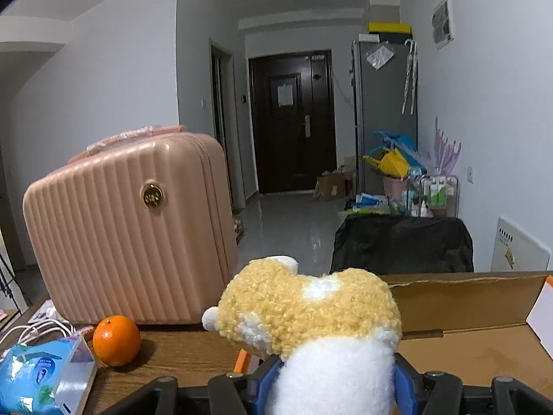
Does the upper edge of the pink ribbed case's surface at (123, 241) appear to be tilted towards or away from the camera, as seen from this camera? towards
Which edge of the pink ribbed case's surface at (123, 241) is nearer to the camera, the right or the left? right
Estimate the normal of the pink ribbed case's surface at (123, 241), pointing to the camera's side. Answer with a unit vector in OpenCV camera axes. (-0.13, 0.25, -0.96)
